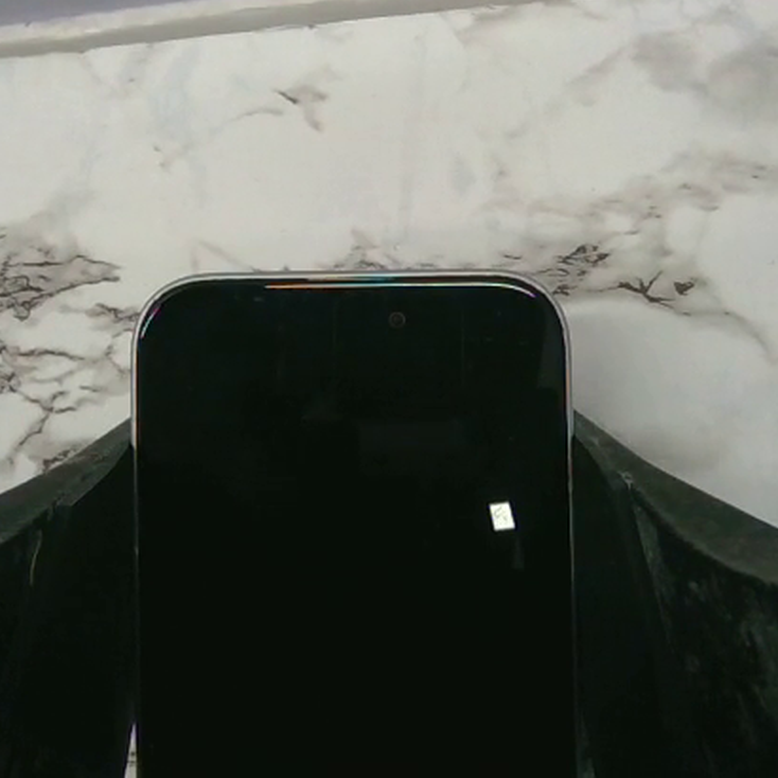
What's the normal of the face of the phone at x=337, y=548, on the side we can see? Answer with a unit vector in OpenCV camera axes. [-0.05, 0.02, -1.00]
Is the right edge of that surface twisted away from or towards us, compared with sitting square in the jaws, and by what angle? 2 degrees towards us.
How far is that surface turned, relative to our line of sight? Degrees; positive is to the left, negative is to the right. 7
